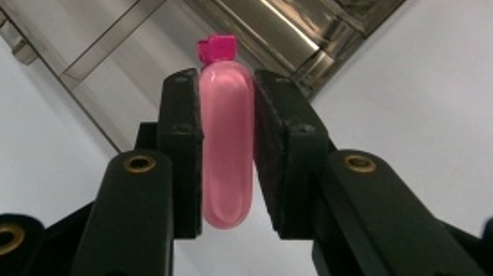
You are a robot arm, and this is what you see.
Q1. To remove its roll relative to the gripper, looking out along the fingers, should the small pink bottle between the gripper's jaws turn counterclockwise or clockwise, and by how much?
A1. 0 degrees.

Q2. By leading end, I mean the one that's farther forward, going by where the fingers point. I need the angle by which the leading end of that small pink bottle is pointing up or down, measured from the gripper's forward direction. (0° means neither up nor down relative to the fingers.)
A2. Up by 75 degrees.

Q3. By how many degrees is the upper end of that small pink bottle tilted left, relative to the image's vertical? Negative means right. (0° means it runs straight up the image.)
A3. -1

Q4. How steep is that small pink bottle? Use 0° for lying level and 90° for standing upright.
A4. 18 degrees.

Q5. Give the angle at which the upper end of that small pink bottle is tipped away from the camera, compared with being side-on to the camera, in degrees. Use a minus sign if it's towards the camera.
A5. -11

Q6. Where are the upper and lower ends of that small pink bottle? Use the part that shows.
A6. [229, 36] and [226, 228]

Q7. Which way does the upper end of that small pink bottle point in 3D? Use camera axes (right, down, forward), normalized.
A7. (0.02, -0.98, -0.19)

